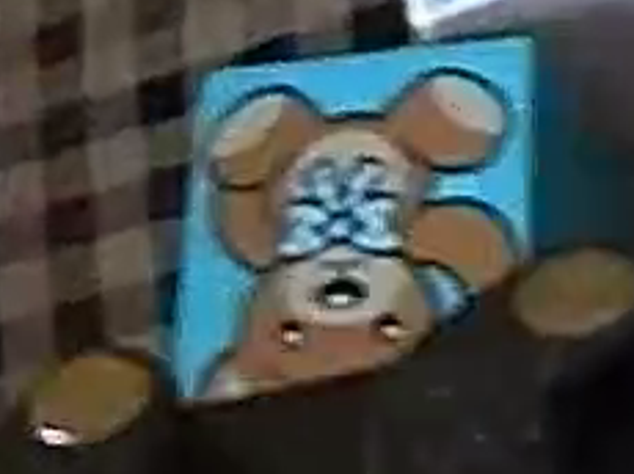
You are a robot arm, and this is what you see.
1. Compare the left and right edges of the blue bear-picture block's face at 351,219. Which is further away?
Left.
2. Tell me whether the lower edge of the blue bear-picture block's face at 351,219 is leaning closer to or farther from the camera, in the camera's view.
Closer.
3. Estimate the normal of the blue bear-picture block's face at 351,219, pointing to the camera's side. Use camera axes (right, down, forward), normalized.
[-0.44, -0.40, -0.80]
